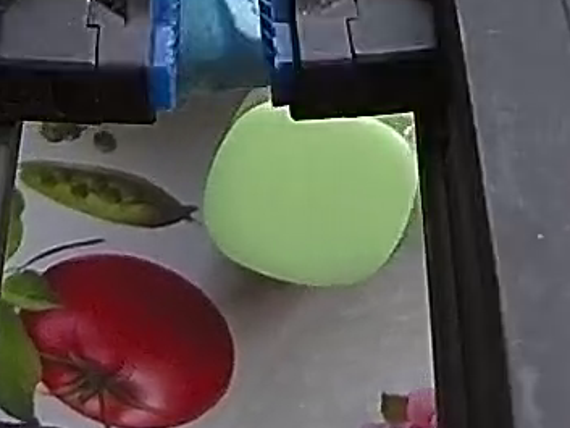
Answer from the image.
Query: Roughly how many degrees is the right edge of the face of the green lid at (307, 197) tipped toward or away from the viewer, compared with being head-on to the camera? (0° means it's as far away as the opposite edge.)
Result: Toward by 9 degrees.
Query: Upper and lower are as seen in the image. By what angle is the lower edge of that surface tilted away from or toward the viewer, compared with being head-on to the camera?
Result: Away by 13 degrees.
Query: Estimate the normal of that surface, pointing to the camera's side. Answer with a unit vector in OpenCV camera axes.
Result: (-0.17, 0.24, -0.96)
